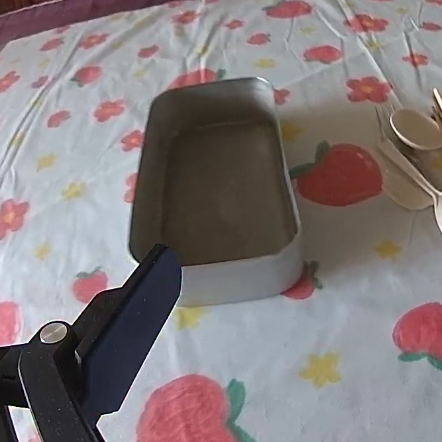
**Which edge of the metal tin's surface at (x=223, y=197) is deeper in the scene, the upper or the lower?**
The upper edge

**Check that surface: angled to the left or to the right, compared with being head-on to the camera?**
Left

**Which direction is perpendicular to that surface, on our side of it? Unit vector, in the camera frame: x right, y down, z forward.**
x=-0.19, y=-0.60, z=-0.78

